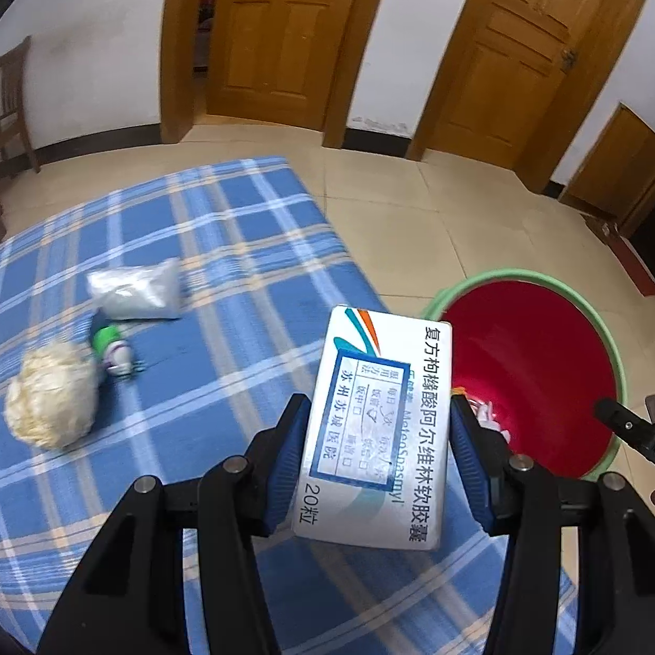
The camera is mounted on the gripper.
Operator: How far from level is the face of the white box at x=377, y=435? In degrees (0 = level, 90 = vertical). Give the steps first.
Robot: Normal (right, down, forward): (-0.03, -0.46, -0.89)
Up: (0.11, -0.55, -0.83)
Result: 10°
